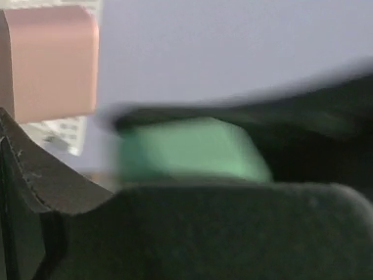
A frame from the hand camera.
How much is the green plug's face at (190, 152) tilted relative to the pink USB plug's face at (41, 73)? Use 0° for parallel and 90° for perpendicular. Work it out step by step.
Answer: Normal (right, down, forward): x=0.20, y=-0.63, z=-0.75
Other normal: x=0.51, y=0.53, z=-0.68
Result: 74 degrees
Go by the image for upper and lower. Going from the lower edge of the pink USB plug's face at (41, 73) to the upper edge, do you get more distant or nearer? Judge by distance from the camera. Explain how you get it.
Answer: Normal (right, down, forward): x=0.51, y=0.53, z=-0.68
Result: nearer
